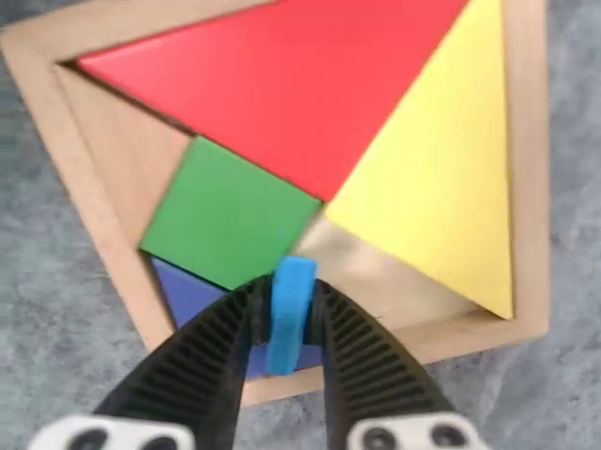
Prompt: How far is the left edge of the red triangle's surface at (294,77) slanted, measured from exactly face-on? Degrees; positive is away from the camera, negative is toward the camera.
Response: -5

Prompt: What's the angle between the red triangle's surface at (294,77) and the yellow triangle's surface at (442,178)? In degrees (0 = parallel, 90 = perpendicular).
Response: 1°

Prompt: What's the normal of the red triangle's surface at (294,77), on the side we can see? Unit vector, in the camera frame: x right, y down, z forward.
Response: [0.10, 0.35, -0.93]

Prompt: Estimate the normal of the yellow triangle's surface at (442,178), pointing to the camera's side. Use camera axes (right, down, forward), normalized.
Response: [0.11, 0.35, -0.93]

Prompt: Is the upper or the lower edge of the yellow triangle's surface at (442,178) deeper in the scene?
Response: The lower edge

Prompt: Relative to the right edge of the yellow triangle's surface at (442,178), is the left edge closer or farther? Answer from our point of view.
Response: Closer

